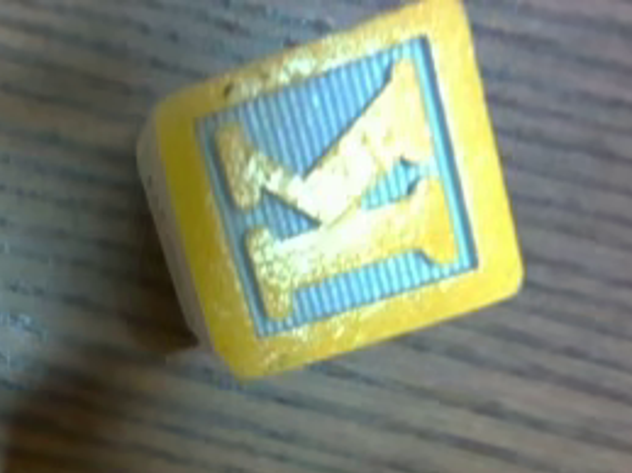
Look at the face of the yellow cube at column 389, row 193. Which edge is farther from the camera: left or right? The right edge.
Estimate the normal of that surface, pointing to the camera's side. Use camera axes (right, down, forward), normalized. (0.25, 0.01, -0.97)
